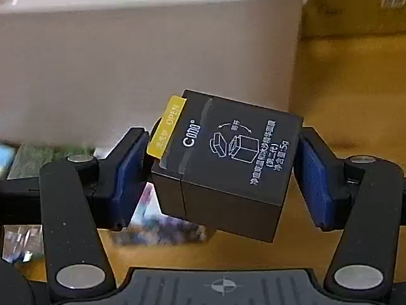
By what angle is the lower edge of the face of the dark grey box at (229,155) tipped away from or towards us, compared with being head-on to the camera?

26° towards.

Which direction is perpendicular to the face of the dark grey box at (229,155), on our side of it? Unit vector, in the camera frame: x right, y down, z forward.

[-0.03, -0.45, -0.89]

